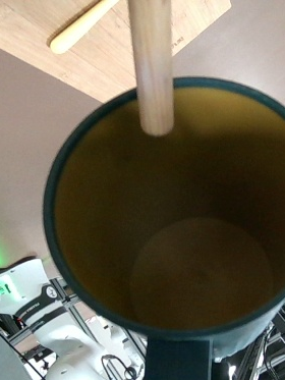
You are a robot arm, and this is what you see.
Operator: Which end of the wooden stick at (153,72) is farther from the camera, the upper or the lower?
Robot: lower
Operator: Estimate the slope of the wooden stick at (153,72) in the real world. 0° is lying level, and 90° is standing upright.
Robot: 13°
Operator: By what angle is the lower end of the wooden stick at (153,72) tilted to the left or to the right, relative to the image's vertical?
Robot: 5° right
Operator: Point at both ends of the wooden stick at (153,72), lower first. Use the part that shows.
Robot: (159,135) and (147,0)
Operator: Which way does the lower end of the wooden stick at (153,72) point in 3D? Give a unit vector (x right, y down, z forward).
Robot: x=0.09, y=0.49, z=0.87
